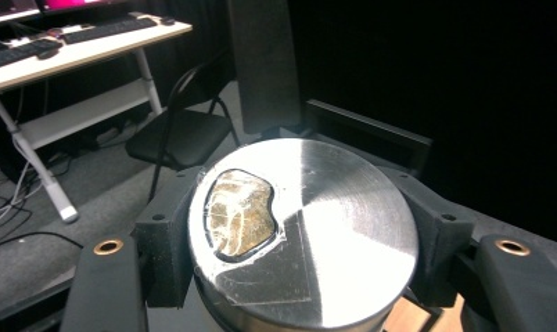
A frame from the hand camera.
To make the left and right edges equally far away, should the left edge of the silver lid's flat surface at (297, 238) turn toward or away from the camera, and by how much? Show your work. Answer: Normal (right, down, forward): x=0.05, y=-0.66, z=-0.75
Result: turn it away from the camera by 7°
